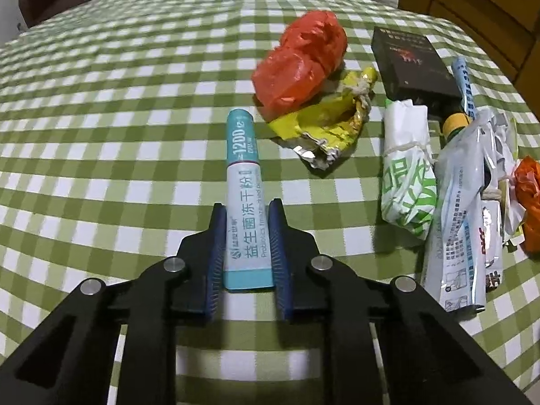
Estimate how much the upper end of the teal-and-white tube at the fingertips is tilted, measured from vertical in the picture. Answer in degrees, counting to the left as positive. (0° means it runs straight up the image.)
3

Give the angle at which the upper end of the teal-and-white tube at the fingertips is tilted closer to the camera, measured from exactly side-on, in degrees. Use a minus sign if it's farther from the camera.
-22

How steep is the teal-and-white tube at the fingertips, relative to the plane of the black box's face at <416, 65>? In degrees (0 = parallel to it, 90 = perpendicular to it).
8°

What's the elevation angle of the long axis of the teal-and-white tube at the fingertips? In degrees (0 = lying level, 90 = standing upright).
8°

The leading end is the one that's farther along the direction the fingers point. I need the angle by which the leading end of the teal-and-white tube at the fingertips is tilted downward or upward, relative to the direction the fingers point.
Up by 43°

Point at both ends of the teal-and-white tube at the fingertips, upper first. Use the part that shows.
<240, 108> and <250, 291>

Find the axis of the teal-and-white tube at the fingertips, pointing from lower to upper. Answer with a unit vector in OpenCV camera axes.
(-0.09, -0.94, 0.32)

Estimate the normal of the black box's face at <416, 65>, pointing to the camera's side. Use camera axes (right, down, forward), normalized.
(0.02, -0.46, -0.89)

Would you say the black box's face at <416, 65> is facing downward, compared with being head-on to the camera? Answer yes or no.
No

